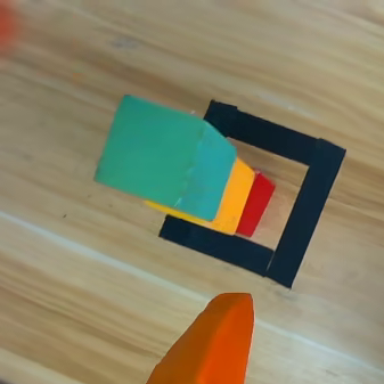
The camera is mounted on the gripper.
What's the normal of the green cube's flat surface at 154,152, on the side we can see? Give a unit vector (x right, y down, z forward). x=-0.40, y=-0.18, z=-0.90
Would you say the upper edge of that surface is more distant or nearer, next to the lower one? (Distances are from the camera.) More distant.
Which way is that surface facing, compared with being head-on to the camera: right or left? Left.
